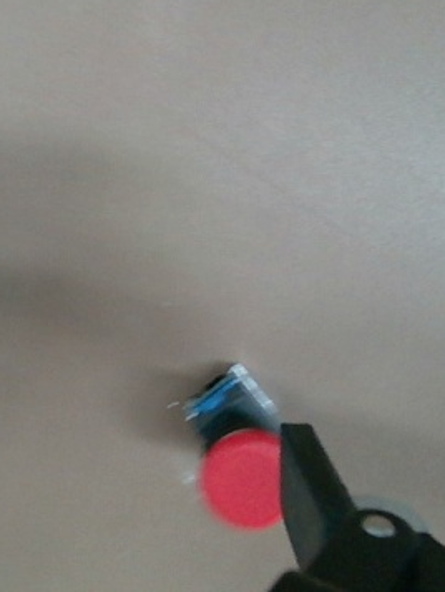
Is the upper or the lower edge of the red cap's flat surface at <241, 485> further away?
The lower edge
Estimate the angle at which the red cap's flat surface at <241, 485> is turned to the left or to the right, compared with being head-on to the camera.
4 deg to the right
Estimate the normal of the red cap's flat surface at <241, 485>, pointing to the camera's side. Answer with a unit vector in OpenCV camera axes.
x=0.04, y=0.21, z=-0.98
